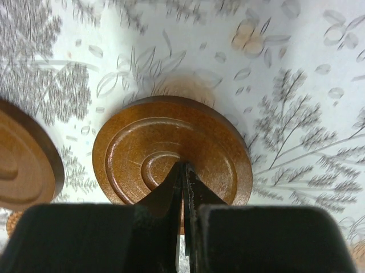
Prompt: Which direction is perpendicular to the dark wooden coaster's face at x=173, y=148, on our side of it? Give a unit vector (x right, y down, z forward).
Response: (-0.21, 0.43, -0.88)

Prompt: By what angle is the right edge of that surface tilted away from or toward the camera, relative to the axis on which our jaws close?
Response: 11 degrees toward

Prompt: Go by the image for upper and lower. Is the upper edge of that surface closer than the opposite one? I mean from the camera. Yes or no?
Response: yes

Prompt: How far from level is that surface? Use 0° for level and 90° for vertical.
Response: 2 degrees

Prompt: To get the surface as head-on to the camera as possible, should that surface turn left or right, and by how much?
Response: turn it 16 degrees right

